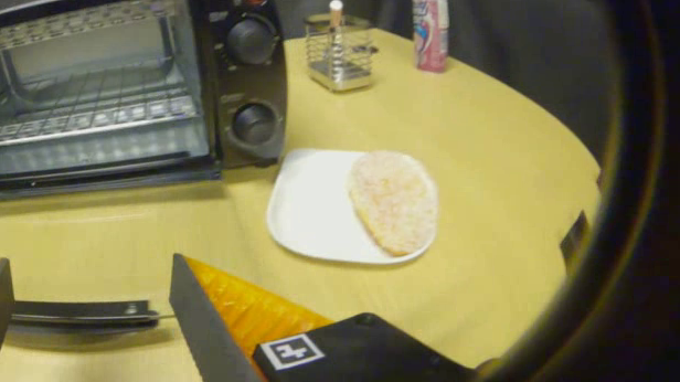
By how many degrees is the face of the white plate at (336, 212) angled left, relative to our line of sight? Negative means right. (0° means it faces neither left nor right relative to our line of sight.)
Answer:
-12
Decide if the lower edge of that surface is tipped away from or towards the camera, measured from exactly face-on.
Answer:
towards
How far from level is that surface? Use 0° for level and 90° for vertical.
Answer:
2 degrees
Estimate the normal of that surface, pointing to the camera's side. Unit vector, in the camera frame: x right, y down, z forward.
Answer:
x=0.14, y=-0.72, z=-0.68
